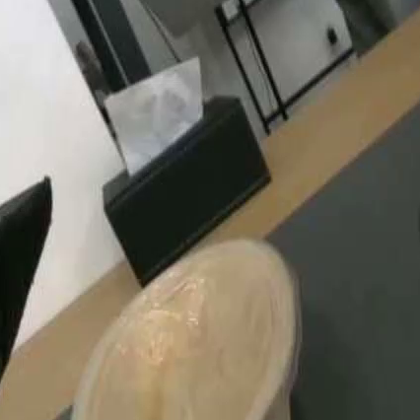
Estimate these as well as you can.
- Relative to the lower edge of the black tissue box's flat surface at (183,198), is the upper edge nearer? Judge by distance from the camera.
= Yep.
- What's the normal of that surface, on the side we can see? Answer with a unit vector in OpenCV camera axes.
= (0.20, 0.19, -0.96)
